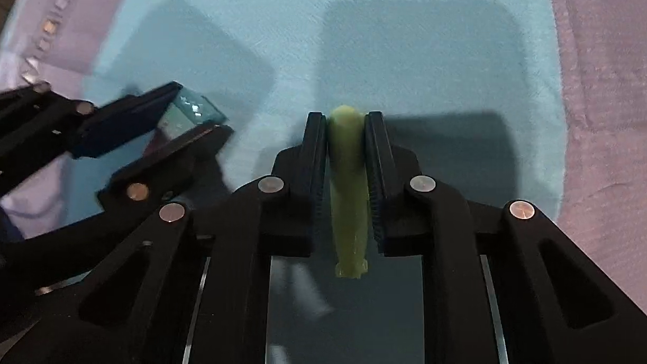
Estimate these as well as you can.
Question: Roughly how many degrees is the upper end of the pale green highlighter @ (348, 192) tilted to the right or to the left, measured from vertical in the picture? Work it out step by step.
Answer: Ends: upper (343, 105); lower (354, 278)
Result: 4 degrees to the left

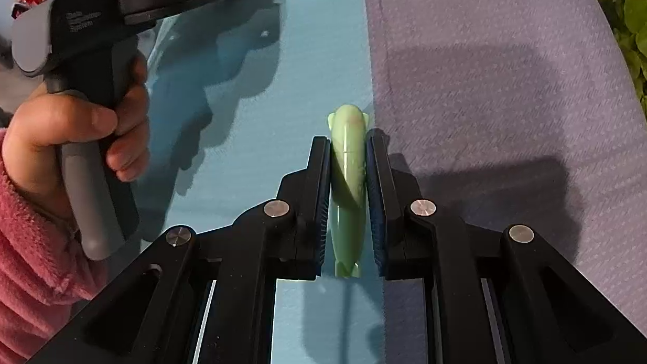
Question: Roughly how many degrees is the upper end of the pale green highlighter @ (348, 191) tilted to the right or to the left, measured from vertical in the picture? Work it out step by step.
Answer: Ends: upper (349, 105); lower (346, 277)
Result: 1 degree to the right

